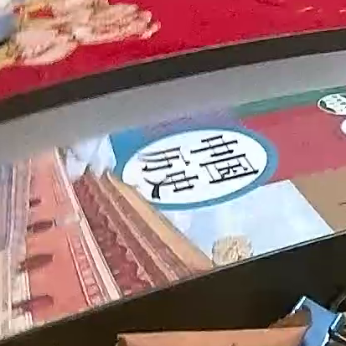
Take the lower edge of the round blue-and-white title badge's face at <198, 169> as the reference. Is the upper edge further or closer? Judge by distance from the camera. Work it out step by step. Normal (right, down, forward): (-0.14, -0.87, -0.48)
Result: further
